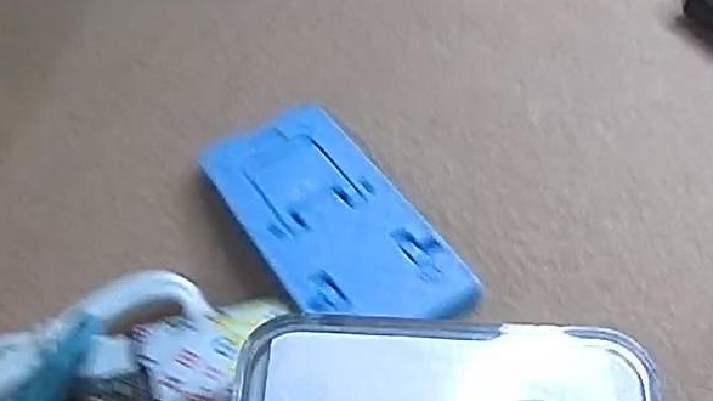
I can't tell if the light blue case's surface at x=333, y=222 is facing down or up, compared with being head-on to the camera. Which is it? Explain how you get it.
Normal (right, down, forward): [-0.08, -0.67, -0.74]
Result: Up
